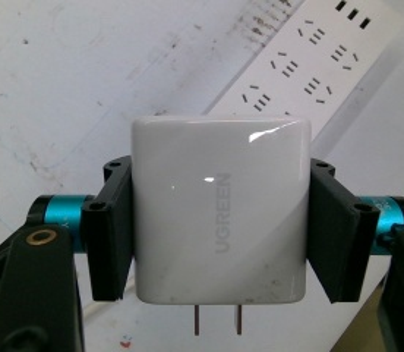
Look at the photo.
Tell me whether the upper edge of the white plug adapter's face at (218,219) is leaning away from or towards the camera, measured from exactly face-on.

Towards

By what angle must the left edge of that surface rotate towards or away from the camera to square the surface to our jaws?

0 degrees

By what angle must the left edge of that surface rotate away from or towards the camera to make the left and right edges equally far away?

Turn it 5 degrees away from the camera

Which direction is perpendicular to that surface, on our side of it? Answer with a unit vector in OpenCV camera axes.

[0.04, 0.09, -1.00]

